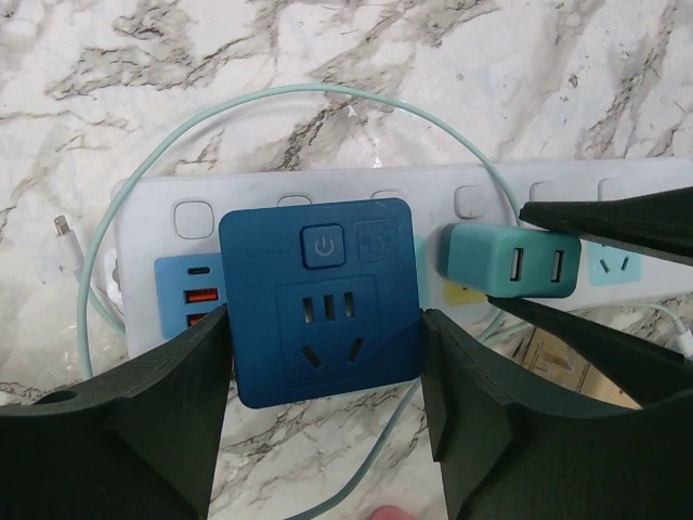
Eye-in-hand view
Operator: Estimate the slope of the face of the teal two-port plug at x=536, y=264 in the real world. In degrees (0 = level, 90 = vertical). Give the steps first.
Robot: Normal (right, down, forward): [0.21, 0.10, -0.97]
Up: [0.24, 0.04, -0.97]
Result: 4°
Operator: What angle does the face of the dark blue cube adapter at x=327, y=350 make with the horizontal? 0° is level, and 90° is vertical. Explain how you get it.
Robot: Normal (right, down, forward): [0.21, 0.02, -0.98]
Up: [0.24, 0.04, -0.97]
Result: 2°
